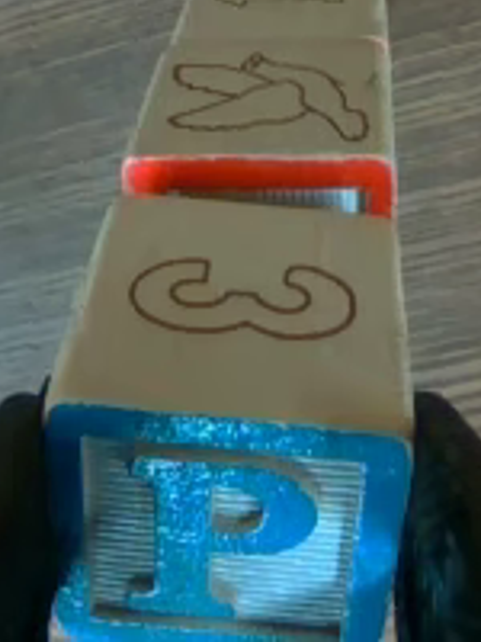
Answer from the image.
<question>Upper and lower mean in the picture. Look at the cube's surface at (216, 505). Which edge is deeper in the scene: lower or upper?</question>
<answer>Lower</answer>
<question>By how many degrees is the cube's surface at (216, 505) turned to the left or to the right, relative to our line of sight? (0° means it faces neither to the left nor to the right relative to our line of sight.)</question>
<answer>Left by 9°</answer>
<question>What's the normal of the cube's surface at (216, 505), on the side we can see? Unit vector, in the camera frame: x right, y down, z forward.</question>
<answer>[-0.10, 0.51, -0.85]</answer>
